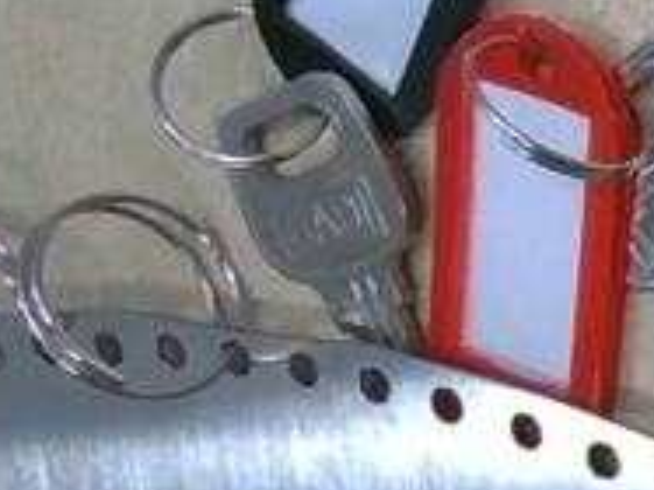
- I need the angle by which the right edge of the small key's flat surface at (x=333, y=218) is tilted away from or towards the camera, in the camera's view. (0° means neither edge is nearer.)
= 47 degrees towards
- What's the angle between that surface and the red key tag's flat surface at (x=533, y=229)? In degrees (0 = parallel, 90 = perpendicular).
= 6 degrees
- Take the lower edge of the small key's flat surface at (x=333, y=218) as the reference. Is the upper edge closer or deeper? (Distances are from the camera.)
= Closer
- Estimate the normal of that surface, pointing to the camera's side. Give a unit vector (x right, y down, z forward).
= (-0.70, 0.31, -0.65)
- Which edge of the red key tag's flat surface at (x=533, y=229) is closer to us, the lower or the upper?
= Upper
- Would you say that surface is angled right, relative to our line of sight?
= No
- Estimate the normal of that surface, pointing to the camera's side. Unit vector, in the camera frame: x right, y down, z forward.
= (-0.67, 0.23, -0.70)
